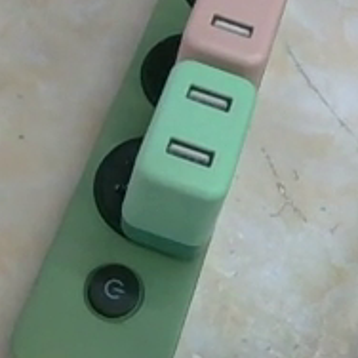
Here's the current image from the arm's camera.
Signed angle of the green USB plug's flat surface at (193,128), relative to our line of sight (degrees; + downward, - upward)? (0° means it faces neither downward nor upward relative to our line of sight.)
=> -29
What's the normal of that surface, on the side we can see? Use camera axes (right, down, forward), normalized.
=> [0.13, -0.42, -0.90]
